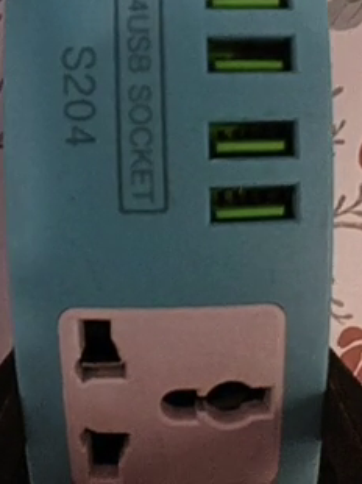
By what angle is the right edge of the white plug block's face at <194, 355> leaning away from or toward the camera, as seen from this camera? away from the camera by 5 degrees
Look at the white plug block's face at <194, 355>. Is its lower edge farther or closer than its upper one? farther
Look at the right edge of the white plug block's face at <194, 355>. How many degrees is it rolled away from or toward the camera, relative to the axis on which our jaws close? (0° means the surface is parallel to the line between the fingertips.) away from the camera by 3 degrees
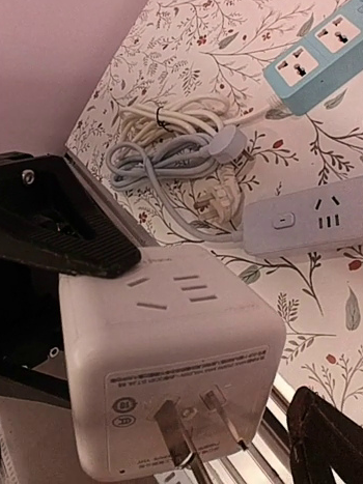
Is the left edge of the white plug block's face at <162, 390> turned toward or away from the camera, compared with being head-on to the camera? toward the camera
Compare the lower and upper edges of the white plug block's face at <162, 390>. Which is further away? the lower edge
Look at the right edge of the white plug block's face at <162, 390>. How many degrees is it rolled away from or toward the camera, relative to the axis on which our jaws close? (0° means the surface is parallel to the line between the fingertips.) away from the camera by 12 degrees
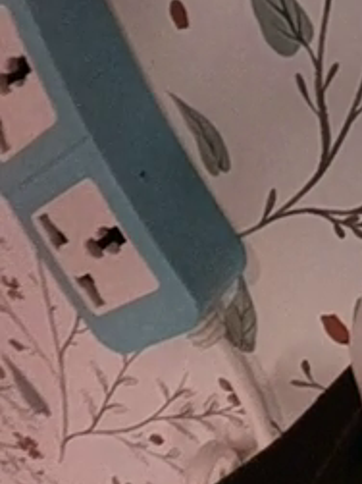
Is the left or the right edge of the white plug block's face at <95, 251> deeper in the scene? the left edge
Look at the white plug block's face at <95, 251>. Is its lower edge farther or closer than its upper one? farther
